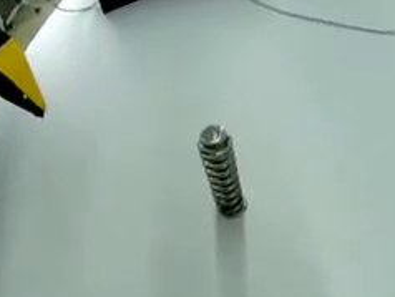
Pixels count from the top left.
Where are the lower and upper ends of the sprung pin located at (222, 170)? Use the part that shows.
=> (234, 216) and (209, 125)
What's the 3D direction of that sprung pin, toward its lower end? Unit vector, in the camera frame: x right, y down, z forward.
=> [0.23, 0.68, 0.70]
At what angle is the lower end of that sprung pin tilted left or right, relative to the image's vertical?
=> 15 degrees right
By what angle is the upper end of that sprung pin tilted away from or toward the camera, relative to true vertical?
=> 1 degree away
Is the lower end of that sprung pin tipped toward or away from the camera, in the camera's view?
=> away
